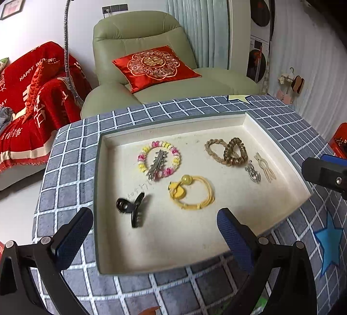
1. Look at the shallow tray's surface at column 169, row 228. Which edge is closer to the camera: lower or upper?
lower
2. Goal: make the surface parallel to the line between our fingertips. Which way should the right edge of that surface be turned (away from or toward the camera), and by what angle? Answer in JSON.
{"turn": "away", "degrees": 5}
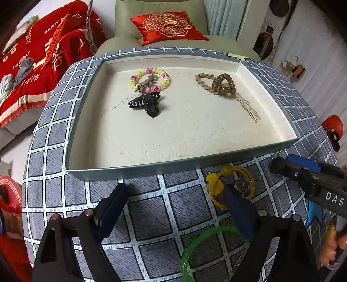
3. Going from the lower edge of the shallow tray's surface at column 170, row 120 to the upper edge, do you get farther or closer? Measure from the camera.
farther
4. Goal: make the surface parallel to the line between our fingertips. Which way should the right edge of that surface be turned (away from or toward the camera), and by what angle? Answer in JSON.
{"turn": "toward", "degrees": 5}
